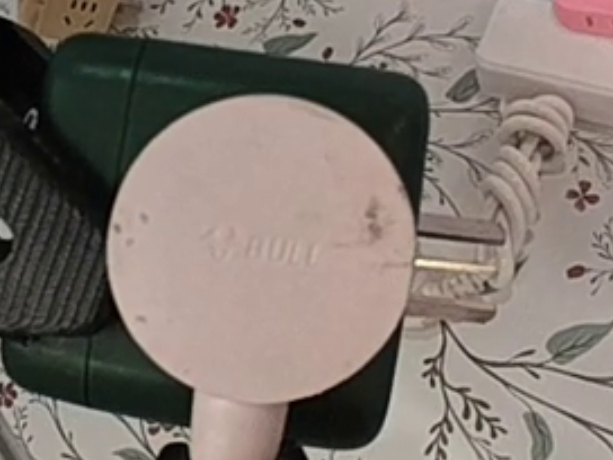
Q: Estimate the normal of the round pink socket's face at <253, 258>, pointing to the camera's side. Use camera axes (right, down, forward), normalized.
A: (0.15, -0.08, -0.99)
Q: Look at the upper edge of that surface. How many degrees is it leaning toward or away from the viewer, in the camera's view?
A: 3° away
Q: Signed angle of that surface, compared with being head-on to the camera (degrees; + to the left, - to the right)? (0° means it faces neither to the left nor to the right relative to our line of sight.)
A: -5
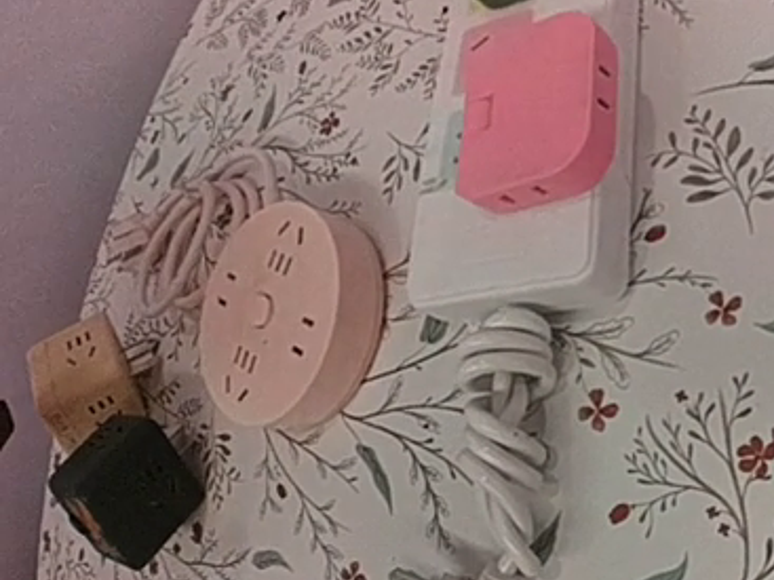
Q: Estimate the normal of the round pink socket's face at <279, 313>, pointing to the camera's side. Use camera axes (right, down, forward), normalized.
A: (-0.69, -0.27, -0.68)
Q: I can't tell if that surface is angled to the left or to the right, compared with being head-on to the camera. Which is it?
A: left
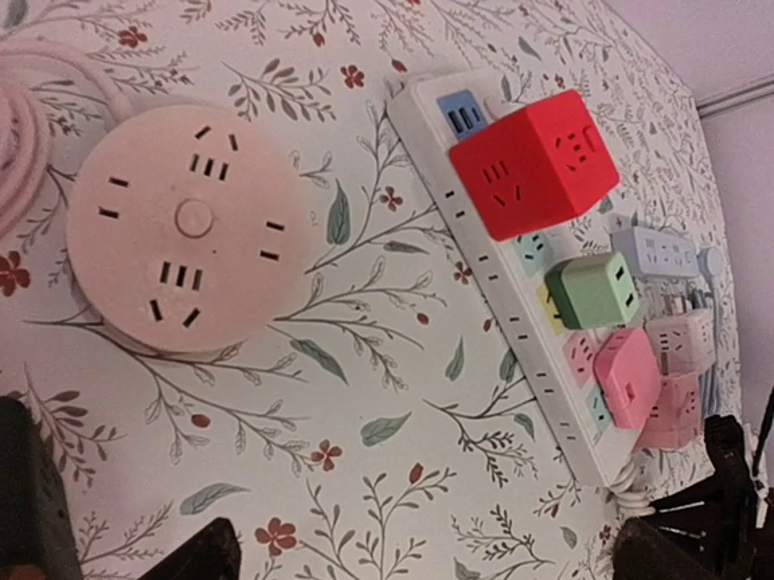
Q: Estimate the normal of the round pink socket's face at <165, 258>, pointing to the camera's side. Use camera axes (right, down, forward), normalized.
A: (0.55, -0.15, -0.82)
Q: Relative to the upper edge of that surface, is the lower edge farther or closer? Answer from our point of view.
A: closer
